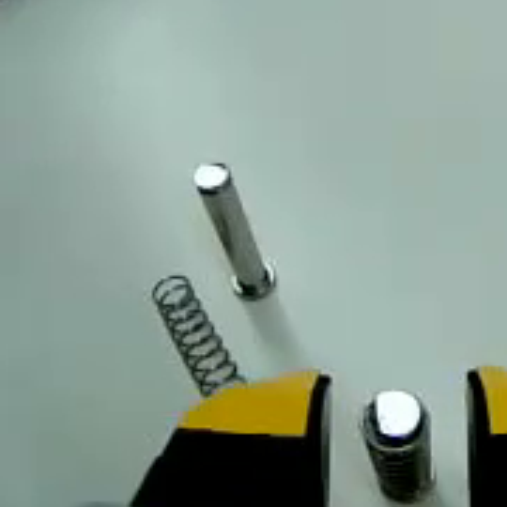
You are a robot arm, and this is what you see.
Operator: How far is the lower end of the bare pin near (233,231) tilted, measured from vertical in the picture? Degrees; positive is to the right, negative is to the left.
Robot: 22
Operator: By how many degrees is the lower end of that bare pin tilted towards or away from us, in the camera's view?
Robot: 48° away.
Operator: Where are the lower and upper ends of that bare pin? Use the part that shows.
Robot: (261,297) and (207,163)
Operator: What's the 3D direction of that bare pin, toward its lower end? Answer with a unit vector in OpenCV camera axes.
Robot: [0.23, 0.60, 0.76]
